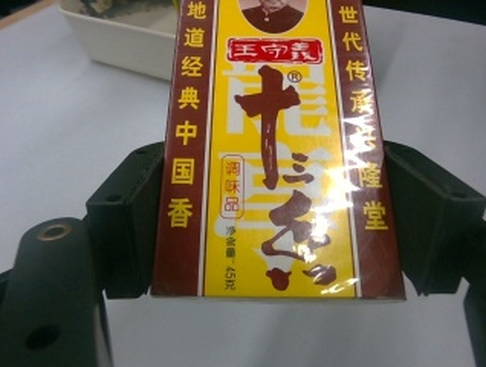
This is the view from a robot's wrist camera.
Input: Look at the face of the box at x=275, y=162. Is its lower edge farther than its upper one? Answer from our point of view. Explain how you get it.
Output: Normal (right, down, forward): x=0.00, y=-0.34, z=-0.94
Result: No.
